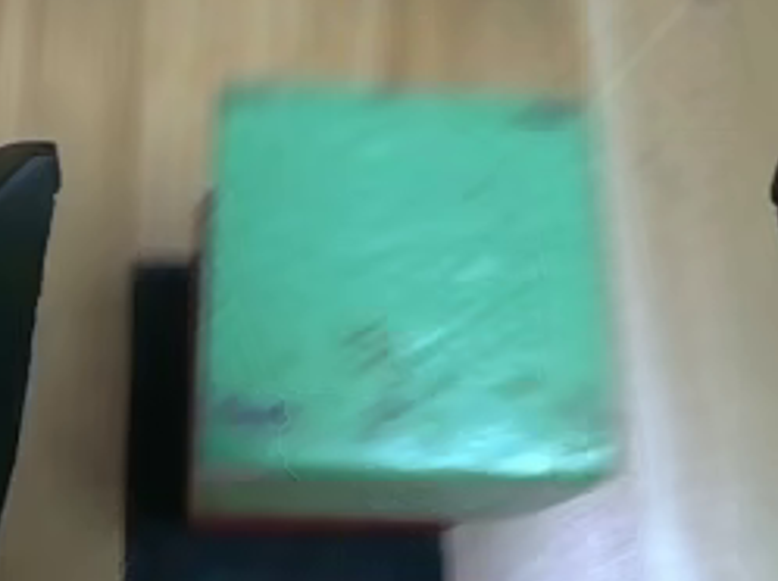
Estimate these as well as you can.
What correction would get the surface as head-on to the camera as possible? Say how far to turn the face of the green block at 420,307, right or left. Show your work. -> Normal (right, down, forward): (0.11, -0.31, -0.94)
Result: turn it left by 8°
